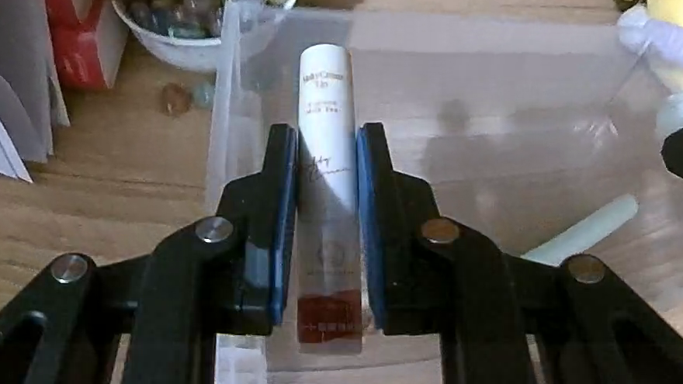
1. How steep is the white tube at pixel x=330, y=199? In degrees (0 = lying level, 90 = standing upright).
13 degrees
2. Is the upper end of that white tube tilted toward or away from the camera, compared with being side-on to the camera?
away
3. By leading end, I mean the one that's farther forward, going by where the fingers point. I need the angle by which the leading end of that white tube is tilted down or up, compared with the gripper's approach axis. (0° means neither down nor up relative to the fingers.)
38 degrees up
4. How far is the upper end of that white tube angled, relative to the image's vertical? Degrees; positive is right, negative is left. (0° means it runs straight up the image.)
-1
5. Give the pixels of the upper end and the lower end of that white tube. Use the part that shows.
x=328, y=44 and x=331, y=353
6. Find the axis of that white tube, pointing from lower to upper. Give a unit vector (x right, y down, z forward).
x=-0.02, y=-0.96, z=0.28
